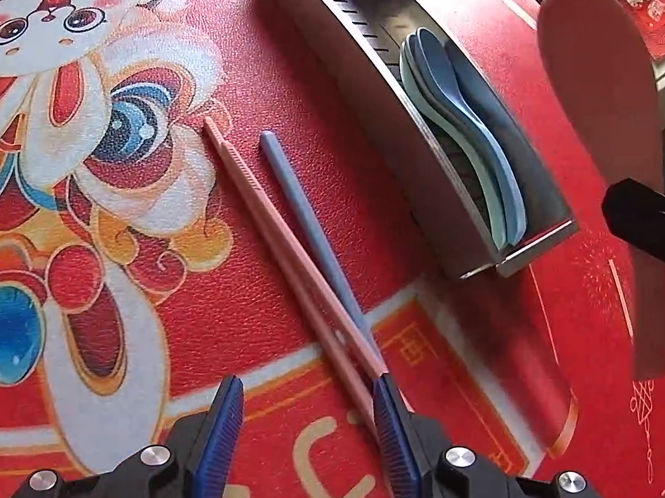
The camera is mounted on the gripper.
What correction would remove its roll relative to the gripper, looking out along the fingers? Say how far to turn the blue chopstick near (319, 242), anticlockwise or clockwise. Turn it 28° clockwise
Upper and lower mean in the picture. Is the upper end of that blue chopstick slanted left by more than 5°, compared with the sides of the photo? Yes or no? Yes
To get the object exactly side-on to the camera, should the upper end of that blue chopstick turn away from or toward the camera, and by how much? Turn it 13° toward the camera
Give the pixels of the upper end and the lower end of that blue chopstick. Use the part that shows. (262, 131) and (374, 355)
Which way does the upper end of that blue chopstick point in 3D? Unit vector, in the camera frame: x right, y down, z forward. x=-0.44, y=-0.88, z=0.18
